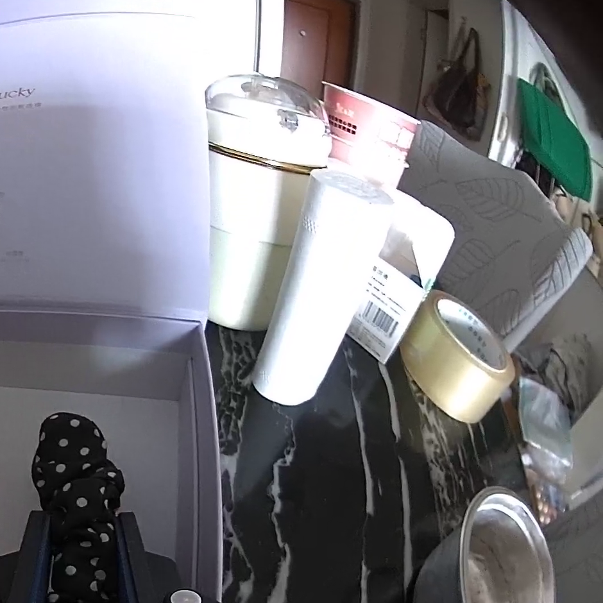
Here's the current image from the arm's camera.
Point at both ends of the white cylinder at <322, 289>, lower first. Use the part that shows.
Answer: <272, 402> and <360, 173>
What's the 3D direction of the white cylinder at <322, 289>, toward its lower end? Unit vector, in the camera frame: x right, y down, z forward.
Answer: (-0.33, 0.80, 0.51)
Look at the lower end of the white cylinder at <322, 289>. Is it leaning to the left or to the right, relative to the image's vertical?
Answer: To the left
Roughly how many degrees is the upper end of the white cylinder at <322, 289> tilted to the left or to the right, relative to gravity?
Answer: To the left by 1 deg
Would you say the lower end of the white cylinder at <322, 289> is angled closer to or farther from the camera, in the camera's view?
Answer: Farther from the camera
